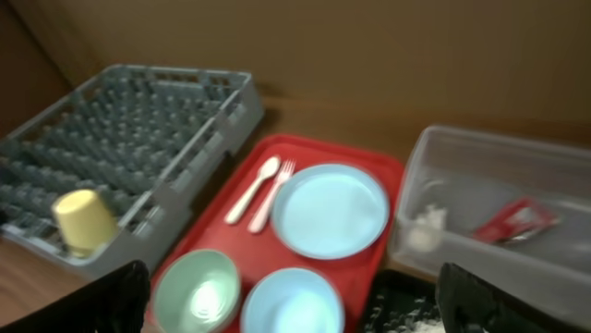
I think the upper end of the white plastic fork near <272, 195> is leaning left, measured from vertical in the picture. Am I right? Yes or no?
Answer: No
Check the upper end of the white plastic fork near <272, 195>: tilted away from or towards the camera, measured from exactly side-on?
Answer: Away
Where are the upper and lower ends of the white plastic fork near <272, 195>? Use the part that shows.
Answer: <291, 159> and <251, 232>
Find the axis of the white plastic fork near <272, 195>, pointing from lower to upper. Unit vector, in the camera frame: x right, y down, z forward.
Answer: [0.37, -0.71, 0.60]
